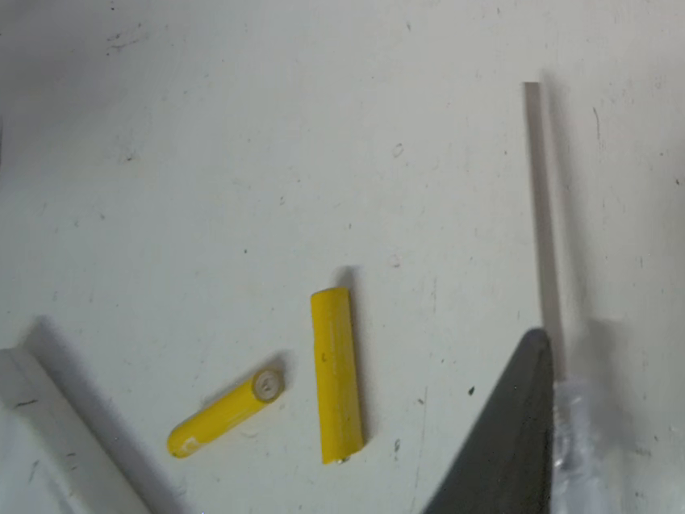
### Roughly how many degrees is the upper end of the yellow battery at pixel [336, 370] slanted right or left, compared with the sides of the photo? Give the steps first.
Ends: upper [329, 289]; lower [343, 460]
Result: 4 deg left.

